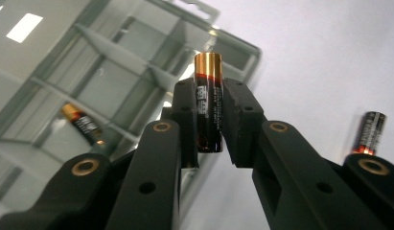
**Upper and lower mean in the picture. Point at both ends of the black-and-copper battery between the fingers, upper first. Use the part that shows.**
<207, 52> and <210, 151>

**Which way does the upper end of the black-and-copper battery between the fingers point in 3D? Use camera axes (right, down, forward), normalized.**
(-0.03, -1.00, -0.06)

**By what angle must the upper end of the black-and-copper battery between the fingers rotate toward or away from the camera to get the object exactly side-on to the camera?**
0°

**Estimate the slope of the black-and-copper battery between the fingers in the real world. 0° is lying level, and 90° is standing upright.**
16°

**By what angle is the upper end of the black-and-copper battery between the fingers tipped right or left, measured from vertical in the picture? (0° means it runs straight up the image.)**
Left by 2°

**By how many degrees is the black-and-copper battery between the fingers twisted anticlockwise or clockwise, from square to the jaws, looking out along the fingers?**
Anticlockwise by 2°

